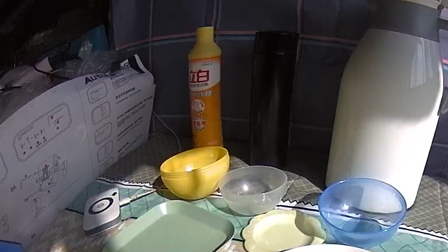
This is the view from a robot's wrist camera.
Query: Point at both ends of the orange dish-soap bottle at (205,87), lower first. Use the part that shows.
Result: (209,148) and (205,26)
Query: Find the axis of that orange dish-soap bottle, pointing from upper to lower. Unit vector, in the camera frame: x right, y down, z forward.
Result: (0.08, 0.96, 0.27)
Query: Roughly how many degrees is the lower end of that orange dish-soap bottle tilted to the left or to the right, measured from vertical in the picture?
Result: To the right by 1 deg
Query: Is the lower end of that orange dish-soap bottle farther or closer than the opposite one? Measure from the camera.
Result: Farther
